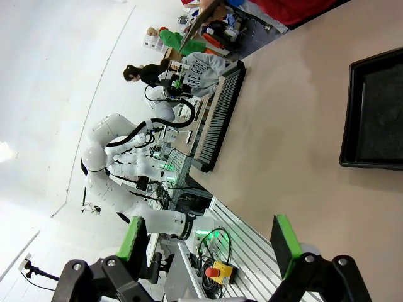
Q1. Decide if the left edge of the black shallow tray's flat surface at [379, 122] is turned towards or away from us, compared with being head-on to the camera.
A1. Away.

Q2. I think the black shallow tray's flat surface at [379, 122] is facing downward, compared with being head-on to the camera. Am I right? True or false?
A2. False.

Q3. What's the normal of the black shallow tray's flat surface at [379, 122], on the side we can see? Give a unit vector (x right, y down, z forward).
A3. [-0.92, -0.31, -0.22]

